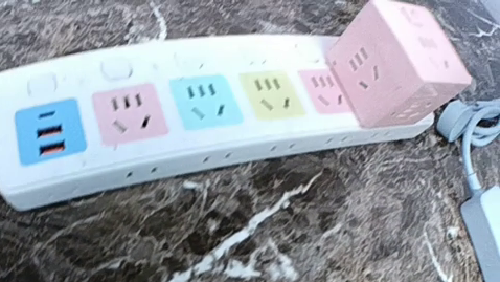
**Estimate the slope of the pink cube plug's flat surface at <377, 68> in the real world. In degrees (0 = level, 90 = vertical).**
90°.

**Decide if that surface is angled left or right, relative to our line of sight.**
Left.

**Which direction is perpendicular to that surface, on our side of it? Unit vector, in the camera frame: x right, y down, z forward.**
(-0.88, 0.16, -0.45)

